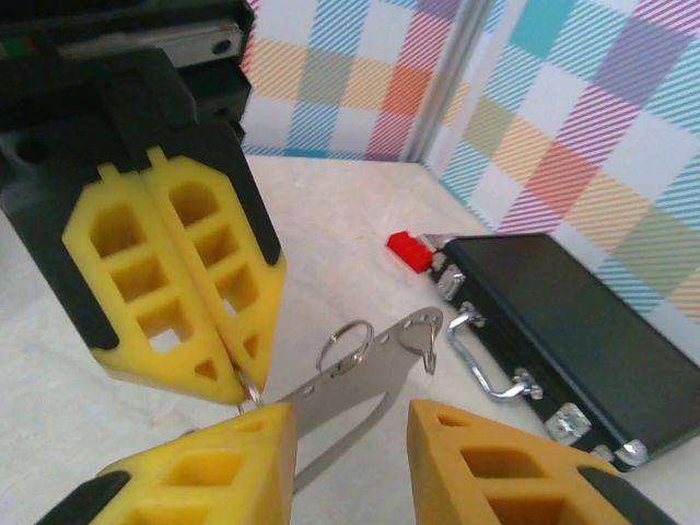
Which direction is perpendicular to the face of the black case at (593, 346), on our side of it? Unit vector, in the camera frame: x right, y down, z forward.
x=0.28, y=-0.76, z=-0.59

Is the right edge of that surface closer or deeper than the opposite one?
deeper

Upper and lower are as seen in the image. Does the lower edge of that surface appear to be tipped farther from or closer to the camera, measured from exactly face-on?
closer

